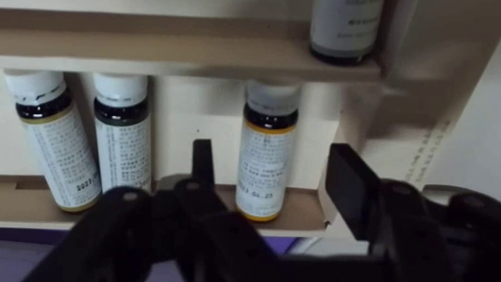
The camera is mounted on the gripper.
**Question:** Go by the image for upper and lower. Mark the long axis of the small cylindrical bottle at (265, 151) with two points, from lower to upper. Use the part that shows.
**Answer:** (256, 221) and (274, 83)

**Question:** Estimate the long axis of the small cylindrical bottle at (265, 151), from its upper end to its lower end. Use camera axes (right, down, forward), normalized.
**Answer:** (-0.08, 0.80, 0.59)

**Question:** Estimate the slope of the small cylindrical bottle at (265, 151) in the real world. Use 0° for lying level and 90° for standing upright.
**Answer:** 3 degrees

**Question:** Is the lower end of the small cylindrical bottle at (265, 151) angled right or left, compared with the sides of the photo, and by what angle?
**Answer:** left by 7 degrees

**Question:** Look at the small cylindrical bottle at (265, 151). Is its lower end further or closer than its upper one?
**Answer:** further

